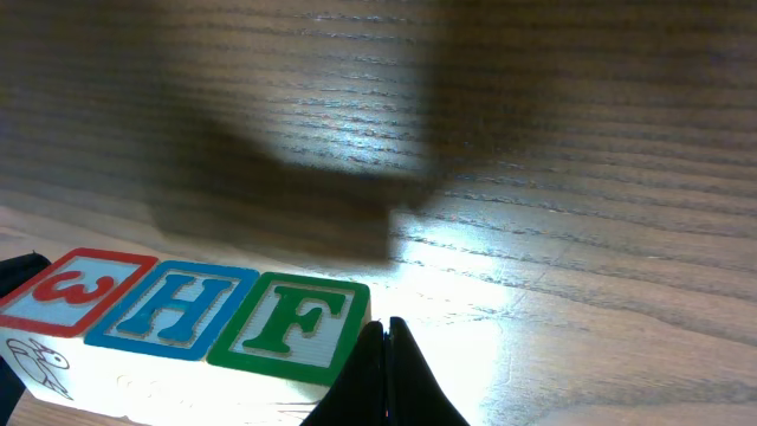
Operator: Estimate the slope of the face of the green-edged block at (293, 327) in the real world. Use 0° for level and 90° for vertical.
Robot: 80 degrees.
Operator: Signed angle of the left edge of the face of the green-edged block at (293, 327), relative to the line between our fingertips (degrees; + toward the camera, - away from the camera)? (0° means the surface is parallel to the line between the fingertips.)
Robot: -2
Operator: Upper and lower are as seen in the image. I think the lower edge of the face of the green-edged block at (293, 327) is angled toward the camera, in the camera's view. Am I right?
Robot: Yes.
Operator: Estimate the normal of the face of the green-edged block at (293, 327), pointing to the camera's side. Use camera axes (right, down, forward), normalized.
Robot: x=-0.02, y=-0.82, z=-0.57
